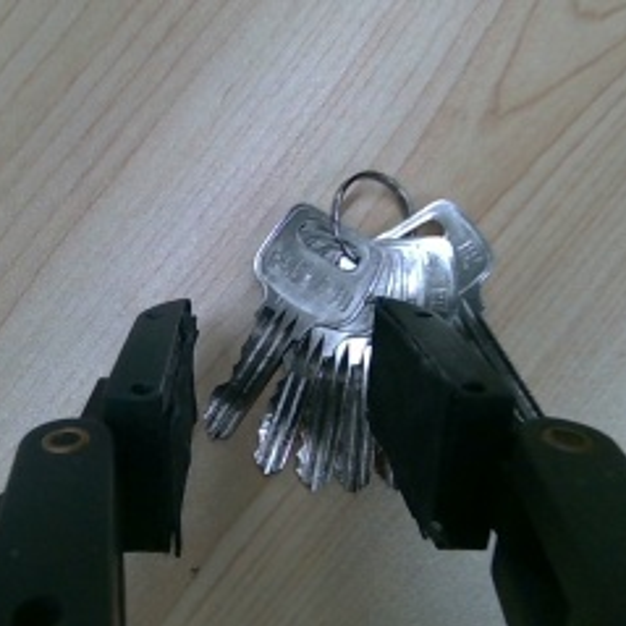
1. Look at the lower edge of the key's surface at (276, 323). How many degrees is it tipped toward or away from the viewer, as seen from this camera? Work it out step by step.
Normal (right, down, forward): [0.04, -0.04, -1.00]
Result: toward by 1 degree
